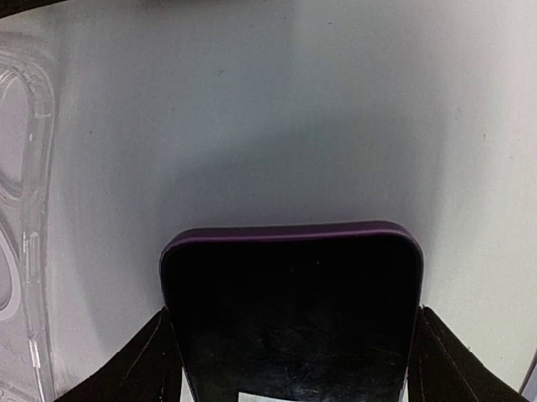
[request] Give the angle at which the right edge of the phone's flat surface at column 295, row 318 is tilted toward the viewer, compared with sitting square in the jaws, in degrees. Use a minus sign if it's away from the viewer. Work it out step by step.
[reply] Normal (right, down, forward): (-0.07, 0.25, -0.97)
Line between the fingertips: (1.00, 0.00, -0.07)
Result: 0
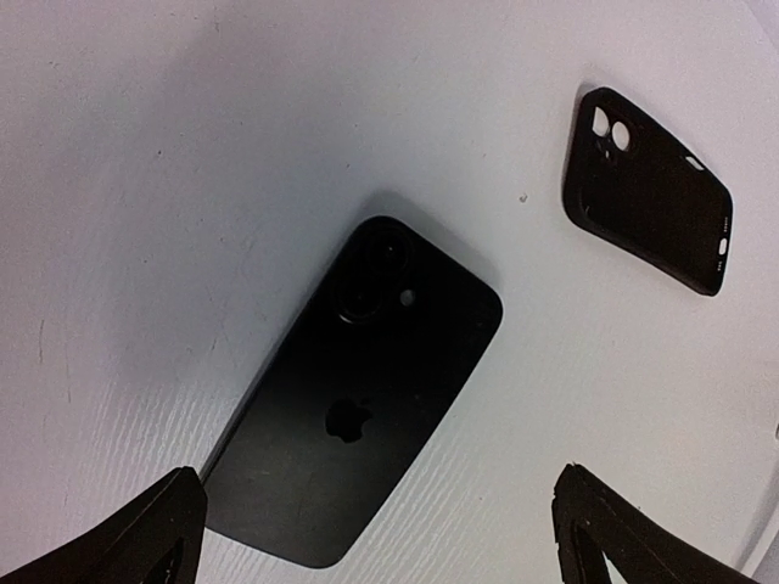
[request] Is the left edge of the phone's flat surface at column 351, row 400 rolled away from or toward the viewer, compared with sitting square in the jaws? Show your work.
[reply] Normal (right, down, forward): (0.29, 0.11, -0.95)
Line between the fingertips: (1.00, 0.00, 0.02)
Result: toward
